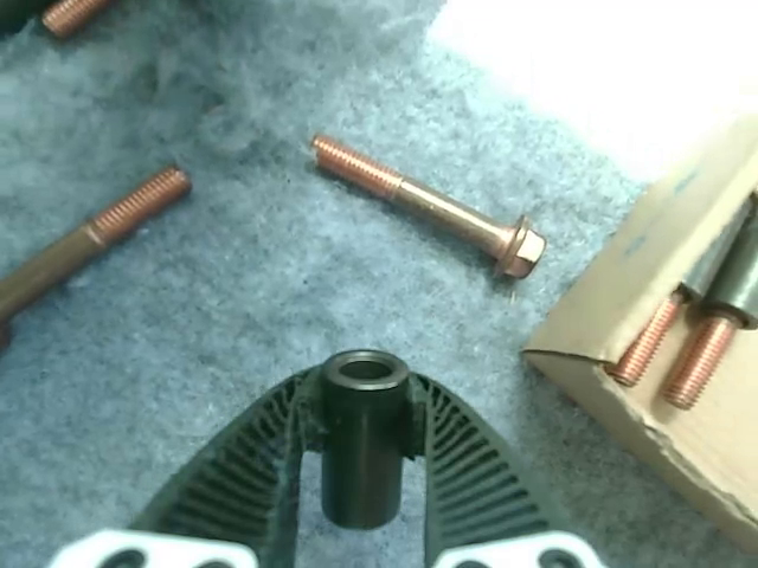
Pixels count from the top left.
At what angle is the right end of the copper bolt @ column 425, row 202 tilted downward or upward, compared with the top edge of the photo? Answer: down by 27°
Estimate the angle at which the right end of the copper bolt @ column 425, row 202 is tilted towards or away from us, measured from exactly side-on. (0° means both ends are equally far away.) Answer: towards by 3°
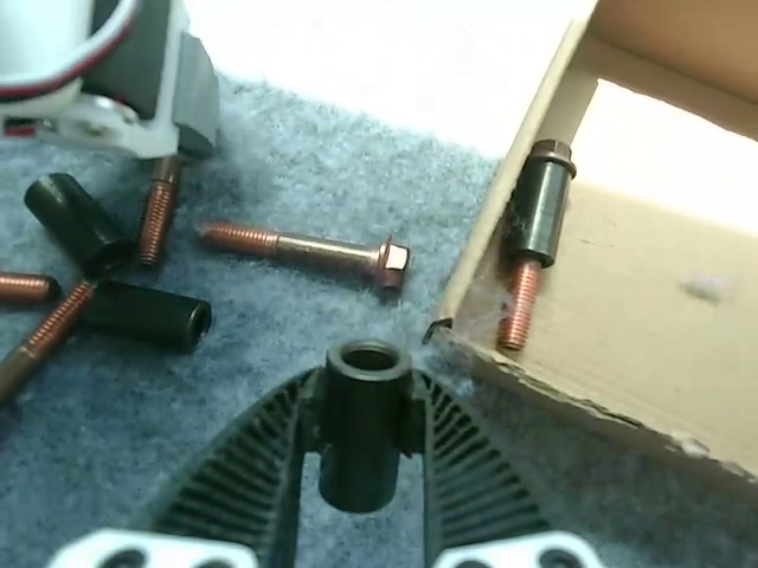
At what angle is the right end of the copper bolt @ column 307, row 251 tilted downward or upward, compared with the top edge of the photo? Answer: down by 11°
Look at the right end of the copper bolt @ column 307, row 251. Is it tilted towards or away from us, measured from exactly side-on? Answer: towards
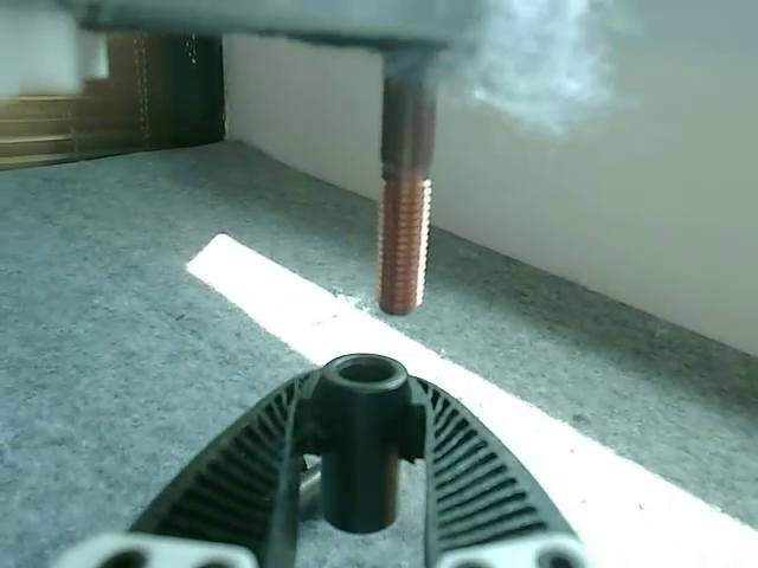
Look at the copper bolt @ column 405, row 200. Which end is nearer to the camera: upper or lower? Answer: upper
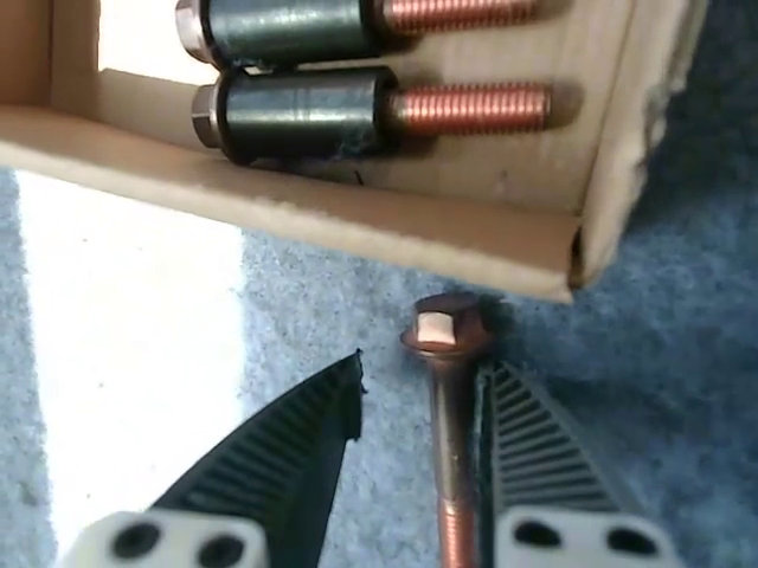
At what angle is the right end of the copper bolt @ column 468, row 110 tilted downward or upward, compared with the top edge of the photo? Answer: up by 2°
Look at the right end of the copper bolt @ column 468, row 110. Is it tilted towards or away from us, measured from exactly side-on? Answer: towards
